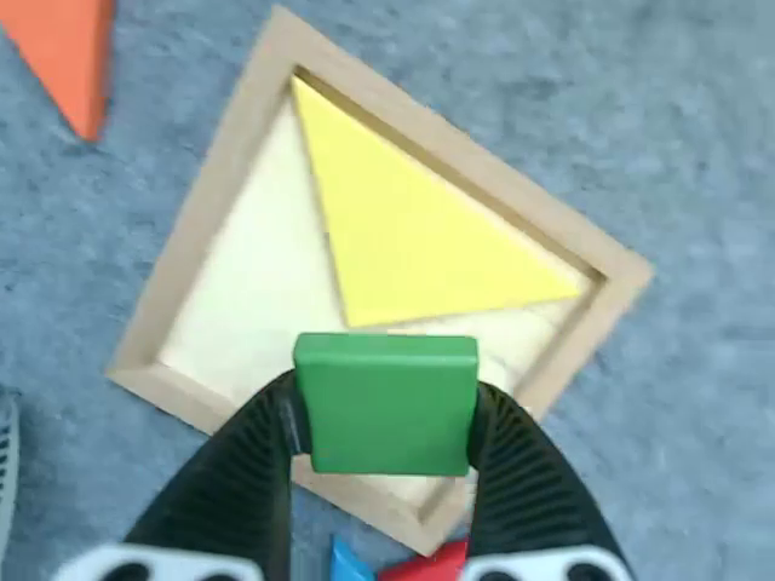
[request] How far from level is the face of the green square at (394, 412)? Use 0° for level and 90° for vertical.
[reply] 13°.
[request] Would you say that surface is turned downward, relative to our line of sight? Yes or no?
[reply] Yes.
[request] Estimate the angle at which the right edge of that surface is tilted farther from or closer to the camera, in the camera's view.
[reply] 5° closer.
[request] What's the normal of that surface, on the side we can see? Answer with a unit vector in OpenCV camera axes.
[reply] [-0.07, 0.50, -0.86]
